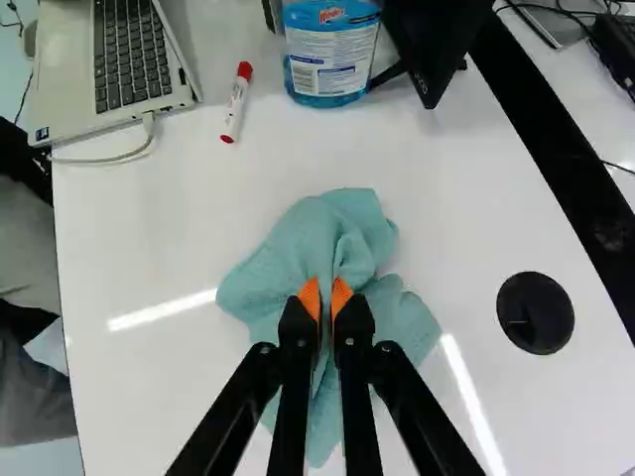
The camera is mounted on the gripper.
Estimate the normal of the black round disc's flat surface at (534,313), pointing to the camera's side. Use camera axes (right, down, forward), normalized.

[-0.04, -0.28, -0.96]

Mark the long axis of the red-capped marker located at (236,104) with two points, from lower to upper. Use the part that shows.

(227,142) and (246,61)

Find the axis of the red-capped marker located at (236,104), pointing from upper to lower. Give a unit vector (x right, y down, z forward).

[-0.12, 0.96, -0.25]

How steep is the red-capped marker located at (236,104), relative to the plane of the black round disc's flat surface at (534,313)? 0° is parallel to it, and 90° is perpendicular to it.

1°

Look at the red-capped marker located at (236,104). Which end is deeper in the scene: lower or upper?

upper

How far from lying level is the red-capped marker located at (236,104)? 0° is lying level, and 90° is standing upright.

2°

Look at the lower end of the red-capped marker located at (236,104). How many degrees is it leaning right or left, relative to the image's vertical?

13° left

